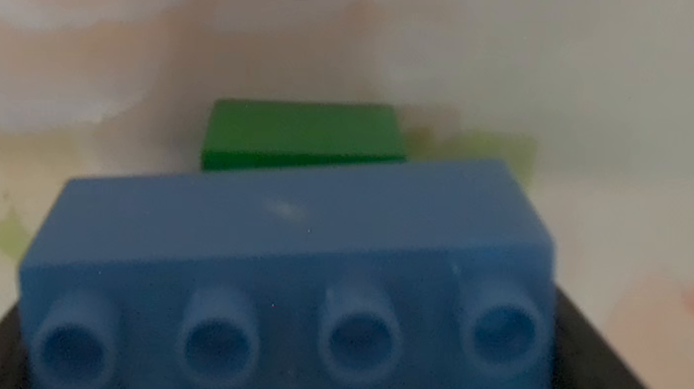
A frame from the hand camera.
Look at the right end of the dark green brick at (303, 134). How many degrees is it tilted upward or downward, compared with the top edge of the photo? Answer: 1 degree down
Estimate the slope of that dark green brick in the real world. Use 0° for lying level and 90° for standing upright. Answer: 3 degrees
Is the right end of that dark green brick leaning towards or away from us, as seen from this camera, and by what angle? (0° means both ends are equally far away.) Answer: 3 degrees away
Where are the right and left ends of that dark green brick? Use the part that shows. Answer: (405, 135) and (201, 133)
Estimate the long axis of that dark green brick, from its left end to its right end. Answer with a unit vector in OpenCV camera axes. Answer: x=0.99, y=-0.01, z=0.11
